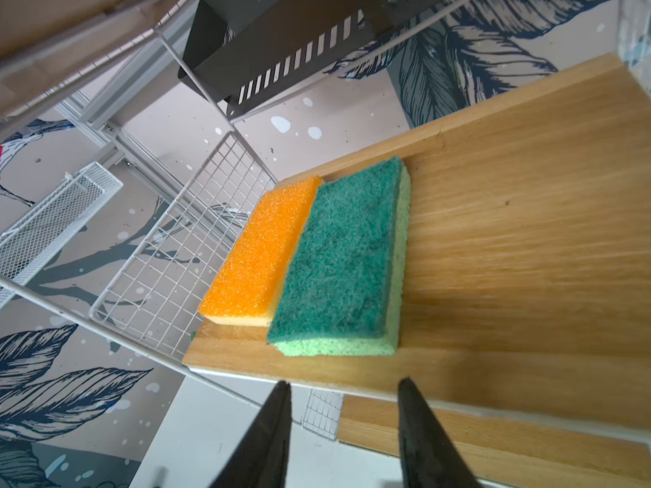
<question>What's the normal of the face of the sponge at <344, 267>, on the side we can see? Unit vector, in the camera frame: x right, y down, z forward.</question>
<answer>[-0.56, -0.58, -0.59]</answer>
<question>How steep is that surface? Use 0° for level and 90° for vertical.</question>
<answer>1°</answer>
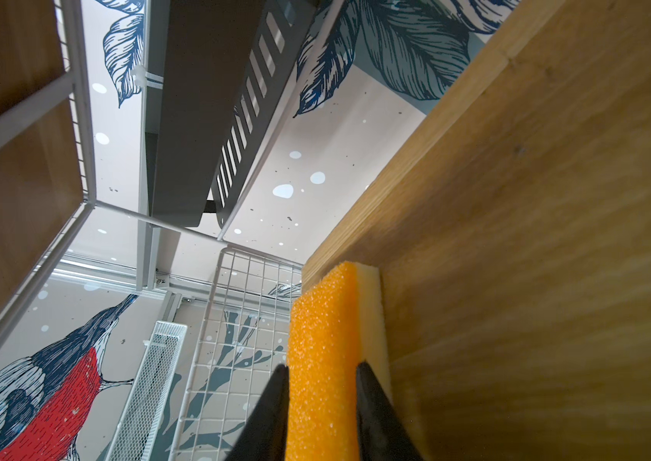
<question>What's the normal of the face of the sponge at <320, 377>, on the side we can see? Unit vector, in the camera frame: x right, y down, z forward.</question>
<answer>[-0.85, -0.30, -0.43]</answer>
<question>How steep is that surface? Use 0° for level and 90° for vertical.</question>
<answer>3°</answer>
